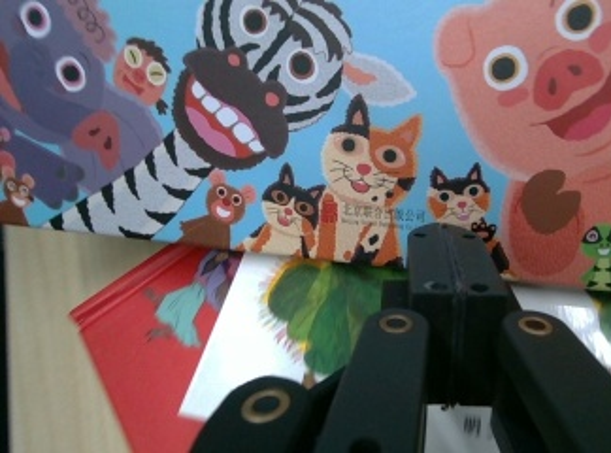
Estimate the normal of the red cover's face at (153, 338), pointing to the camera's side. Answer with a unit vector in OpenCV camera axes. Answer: x=-0.29, y=-0.54, z=-0.79
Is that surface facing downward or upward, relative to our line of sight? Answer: up
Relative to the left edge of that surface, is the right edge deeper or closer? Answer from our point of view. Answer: closer
